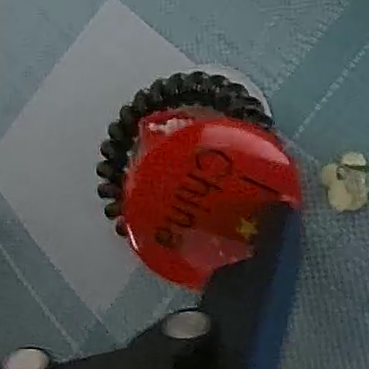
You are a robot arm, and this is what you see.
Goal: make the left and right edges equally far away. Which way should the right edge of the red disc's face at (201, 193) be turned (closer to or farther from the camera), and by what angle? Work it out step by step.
Normal (right, down, forward): (-0.05, 0.37, -0.93)
Result: Turn it 1° farther from the camera.
